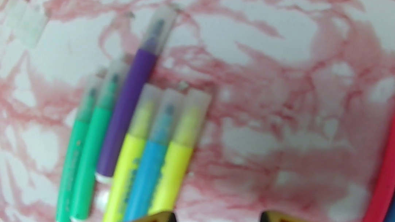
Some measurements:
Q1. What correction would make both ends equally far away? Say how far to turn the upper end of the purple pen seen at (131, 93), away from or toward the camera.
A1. turn it toward the camera by 3 degrees

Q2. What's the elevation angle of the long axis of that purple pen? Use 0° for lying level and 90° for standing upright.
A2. 3 degrees

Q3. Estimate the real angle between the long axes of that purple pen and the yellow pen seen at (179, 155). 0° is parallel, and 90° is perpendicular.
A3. 2 degrees

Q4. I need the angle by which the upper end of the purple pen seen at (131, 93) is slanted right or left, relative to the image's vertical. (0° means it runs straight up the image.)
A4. right by 22 degrees

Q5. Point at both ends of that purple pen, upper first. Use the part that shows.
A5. (171, 6) and (100, 182)

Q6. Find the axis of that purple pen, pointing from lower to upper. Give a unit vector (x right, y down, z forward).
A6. (0.36, -0.93, 0.08)

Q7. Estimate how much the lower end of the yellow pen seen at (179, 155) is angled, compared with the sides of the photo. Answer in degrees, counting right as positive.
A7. -19

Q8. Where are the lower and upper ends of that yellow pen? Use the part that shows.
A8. (158, 217) and (202, 91)

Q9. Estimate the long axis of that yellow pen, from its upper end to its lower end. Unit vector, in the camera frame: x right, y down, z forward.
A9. (-0.34, 0.94, -0.09)

